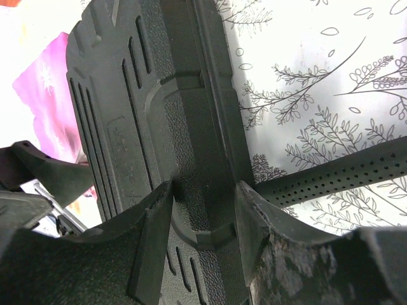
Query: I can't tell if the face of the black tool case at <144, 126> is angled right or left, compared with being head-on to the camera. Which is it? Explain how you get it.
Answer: Normal (right, down, forward): (-0.70, 0.19, -0.69)
Result: Left.
